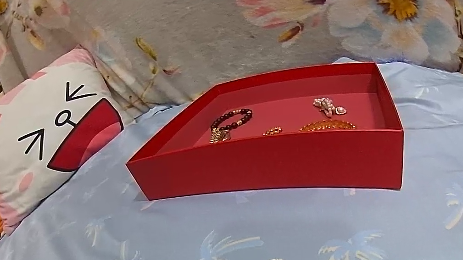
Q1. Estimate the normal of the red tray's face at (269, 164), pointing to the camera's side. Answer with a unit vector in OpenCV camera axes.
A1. (-0.33, 0.44, -0.84)

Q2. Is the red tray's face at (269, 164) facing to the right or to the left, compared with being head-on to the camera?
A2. Left

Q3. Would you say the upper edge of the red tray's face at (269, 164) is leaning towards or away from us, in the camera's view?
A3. Towards

